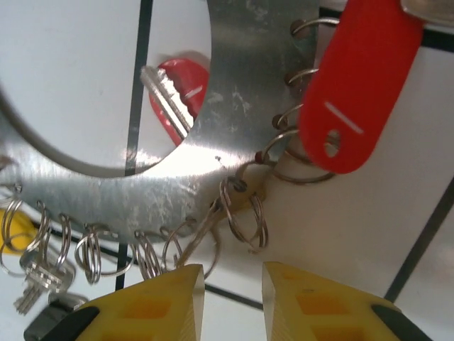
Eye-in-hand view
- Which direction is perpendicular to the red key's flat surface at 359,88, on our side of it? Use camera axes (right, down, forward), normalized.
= x=0.26, y=0.22, z=-0.94
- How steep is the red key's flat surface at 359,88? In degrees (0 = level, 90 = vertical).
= 28°
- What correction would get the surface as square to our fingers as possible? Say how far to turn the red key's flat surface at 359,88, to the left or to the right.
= turn it to the left by 16°
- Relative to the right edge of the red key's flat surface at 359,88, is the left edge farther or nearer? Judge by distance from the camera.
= nearer
